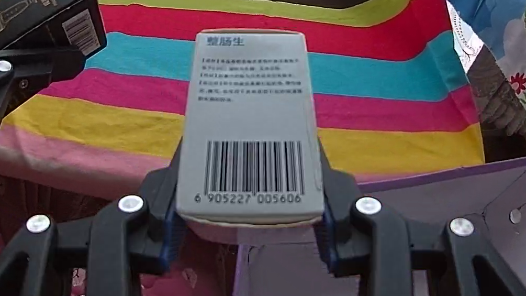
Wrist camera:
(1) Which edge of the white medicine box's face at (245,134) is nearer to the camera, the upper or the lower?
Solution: The lower edge
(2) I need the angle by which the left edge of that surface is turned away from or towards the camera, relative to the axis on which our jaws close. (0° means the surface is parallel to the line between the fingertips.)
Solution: Away from the camera by 1°
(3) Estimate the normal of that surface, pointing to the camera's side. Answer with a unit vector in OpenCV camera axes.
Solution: (0.02, -0.35, -0.94)
